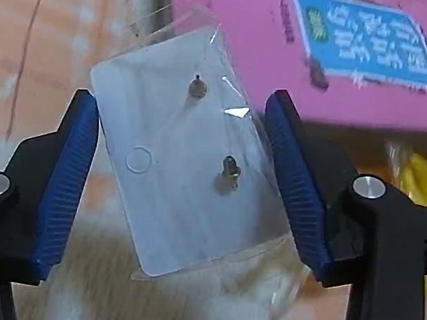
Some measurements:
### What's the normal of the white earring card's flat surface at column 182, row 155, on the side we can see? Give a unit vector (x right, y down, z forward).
[-0.26, -0.10, -0.96]

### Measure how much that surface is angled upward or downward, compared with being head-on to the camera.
upward by 7°

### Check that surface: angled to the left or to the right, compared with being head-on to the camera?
to the left

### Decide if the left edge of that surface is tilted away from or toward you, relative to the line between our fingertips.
away from me

